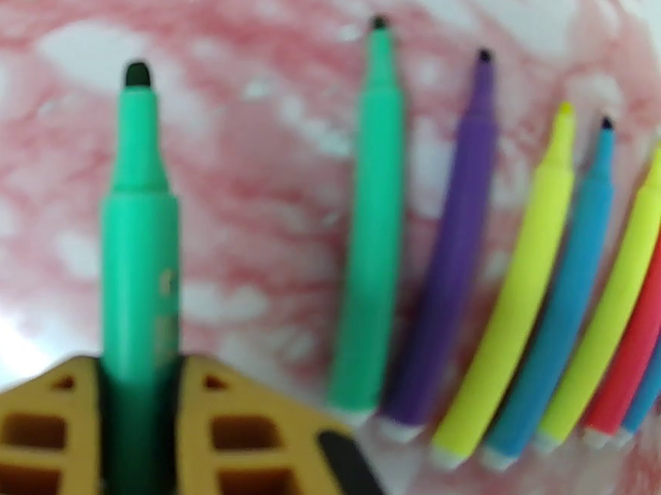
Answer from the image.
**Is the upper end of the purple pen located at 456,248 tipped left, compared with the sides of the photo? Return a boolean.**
false

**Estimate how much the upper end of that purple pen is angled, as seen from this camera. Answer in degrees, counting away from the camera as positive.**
7

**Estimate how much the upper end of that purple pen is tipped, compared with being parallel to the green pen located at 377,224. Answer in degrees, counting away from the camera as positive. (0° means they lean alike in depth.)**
3

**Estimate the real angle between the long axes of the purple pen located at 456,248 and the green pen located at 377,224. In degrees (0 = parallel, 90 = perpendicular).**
11°

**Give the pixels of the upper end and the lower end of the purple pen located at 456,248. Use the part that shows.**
486,49 and 391,438

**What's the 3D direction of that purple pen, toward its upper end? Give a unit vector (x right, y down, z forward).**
[0.26, -0.96, 0.05]

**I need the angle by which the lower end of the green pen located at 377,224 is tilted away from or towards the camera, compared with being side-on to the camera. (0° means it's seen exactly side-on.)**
towards the camera by 6°

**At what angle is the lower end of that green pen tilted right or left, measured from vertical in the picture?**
left by 5°

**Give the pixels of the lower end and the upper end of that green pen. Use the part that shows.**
346,425 and 379,17

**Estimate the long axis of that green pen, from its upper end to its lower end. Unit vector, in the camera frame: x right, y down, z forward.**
[-0.08, 1.00, -0.04]

